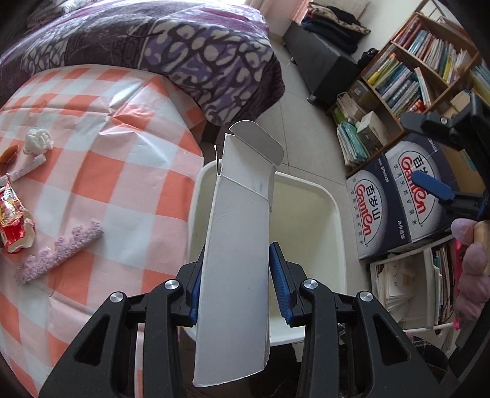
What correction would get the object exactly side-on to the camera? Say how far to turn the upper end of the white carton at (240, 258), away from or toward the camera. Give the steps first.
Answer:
Ends: upper (254, 121); lower (224, 390)
Axis, lower to upper (right, down, forward): [0.09, -0.78, 0.61]
Result: Turn it 36° toward the camera.
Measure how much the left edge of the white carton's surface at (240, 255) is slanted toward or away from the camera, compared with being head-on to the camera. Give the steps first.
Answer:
Normal (right, down, forward): [0.44, -0.53, -0.72]
Result: 26° toward the camera.
